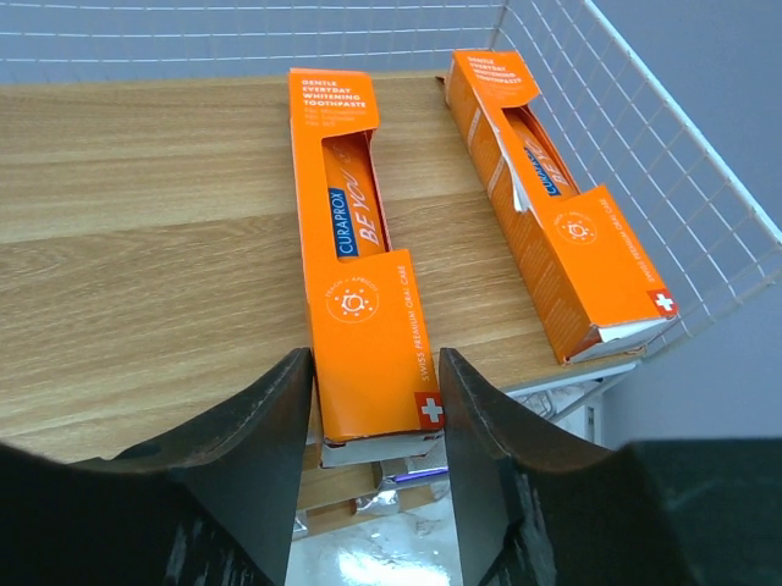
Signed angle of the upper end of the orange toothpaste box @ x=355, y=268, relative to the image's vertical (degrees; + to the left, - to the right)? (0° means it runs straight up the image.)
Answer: 10
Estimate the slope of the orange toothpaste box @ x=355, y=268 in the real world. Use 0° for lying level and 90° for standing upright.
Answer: 1 degree
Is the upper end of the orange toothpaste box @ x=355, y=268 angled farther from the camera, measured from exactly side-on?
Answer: Yes
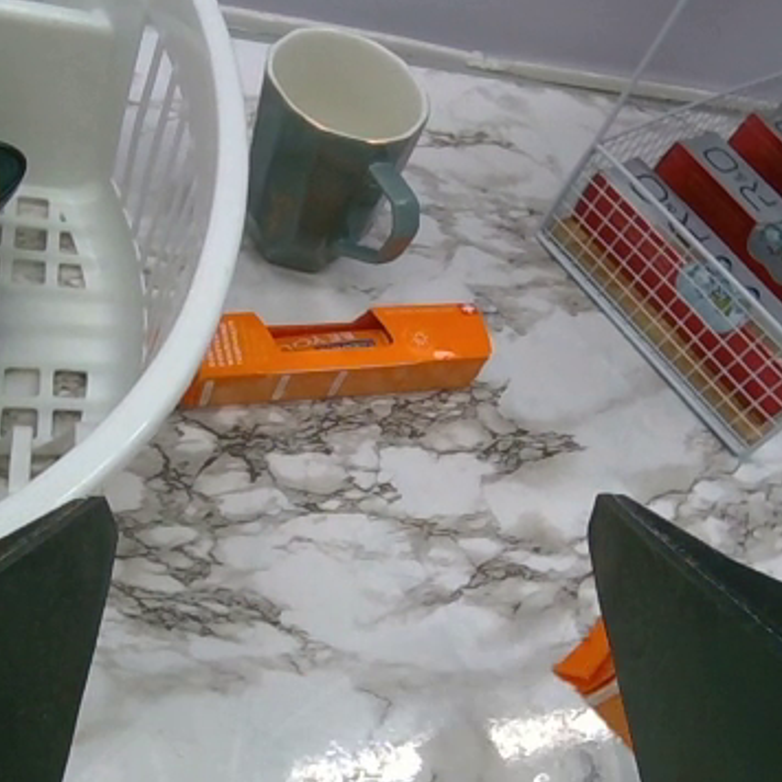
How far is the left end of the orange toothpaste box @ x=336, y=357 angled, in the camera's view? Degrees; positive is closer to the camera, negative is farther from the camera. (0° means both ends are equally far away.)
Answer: 21
